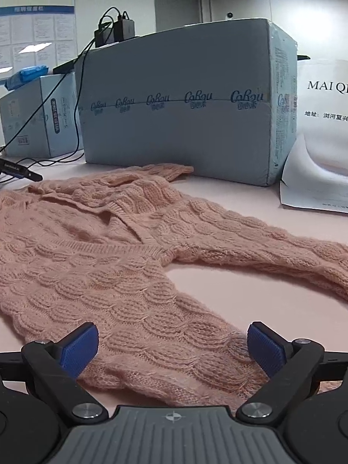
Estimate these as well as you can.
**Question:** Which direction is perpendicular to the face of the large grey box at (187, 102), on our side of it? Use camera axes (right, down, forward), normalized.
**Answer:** (-0.59, 0.39, -0.71)

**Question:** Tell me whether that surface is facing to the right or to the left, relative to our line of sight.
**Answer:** Left.

